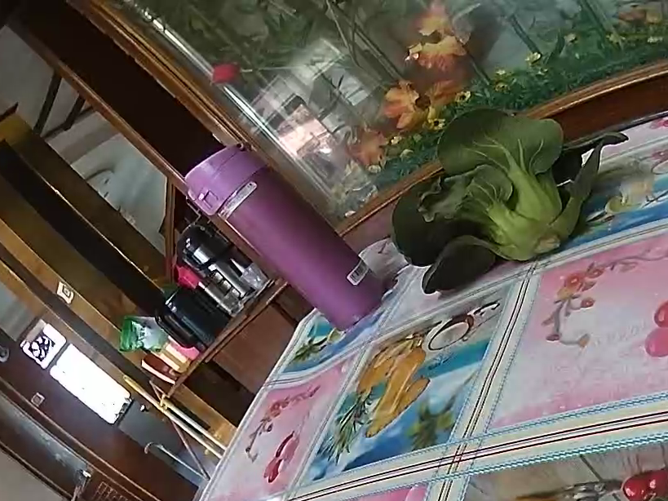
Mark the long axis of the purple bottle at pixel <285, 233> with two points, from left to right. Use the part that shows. <204, 156> and <368, 314>
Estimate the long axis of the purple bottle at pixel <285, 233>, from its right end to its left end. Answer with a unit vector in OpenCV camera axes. [-0.69, -0.72, -0.11]
